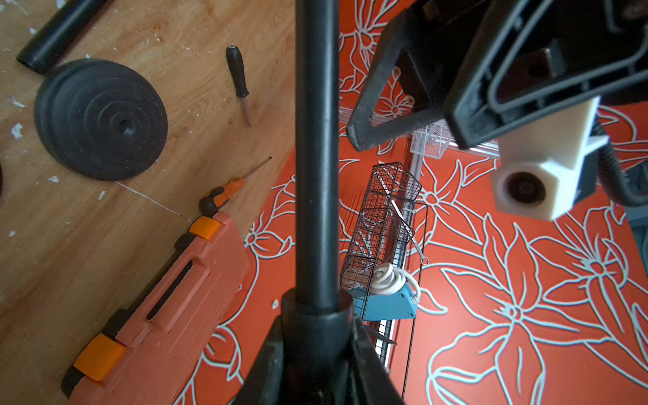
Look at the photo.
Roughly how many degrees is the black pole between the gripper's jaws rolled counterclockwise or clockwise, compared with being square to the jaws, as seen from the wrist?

clockwise by 1 degree

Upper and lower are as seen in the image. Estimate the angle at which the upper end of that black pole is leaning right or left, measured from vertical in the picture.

right by 1 degree

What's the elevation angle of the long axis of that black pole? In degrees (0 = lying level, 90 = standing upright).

15 degrees

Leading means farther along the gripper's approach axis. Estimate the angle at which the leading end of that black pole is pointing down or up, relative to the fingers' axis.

up by 64 degrees

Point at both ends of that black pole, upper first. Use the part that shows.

(319, 0) and (314, 313)

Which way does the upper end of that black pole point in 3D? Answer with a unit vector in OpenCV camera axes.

x=0.02, y=-1.00, z=-0.03

